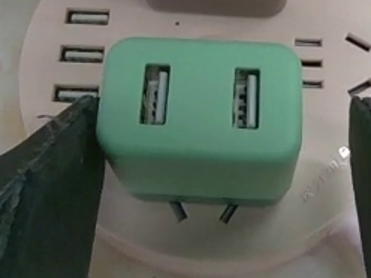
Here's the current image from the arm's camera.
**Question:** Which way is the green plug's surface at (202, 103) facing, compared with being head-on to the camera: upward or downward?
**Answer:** Upward.

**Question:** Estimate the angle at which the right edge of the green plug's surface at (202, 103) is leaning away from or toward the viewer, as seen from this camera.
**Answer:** Toward the viewer by 3 degrees.

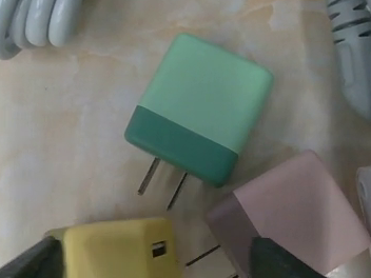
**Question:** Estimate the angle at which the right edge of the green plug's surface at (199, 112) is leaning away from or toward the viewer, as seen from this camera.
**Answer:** Toward the viewer by 2 degrees.

